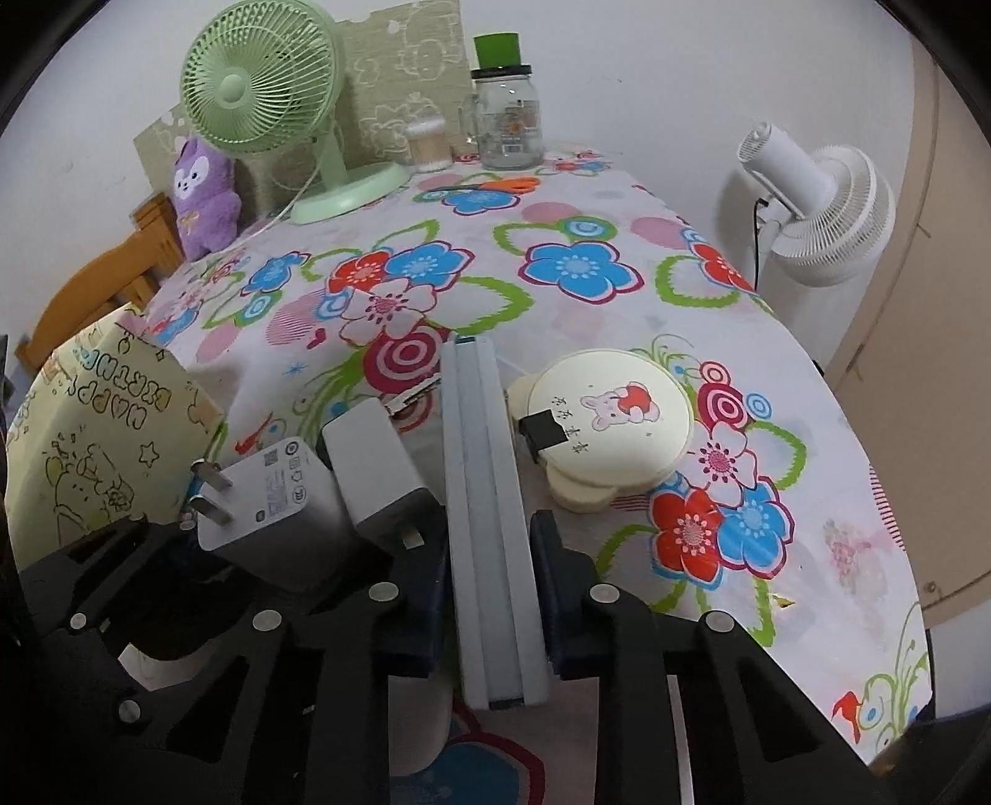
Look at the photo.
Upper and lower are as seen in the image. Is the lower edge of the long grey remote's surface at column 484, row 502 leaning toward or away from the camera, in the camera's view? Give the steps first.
Normal (right, down, forward): (-0.06, -0.66, -0.75)
Result: Toward.
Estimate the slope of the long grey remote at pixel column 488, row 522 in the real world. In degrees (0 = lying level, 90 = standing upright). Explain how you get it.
Ends: upper column 469, row 333; lower column 508, row 708
Axis, lower to upper (right, down, forward): (-0.10, -0.74, 0.66)
Up: (-0.12, -0.63, -0.77)
Result: 1 degree.
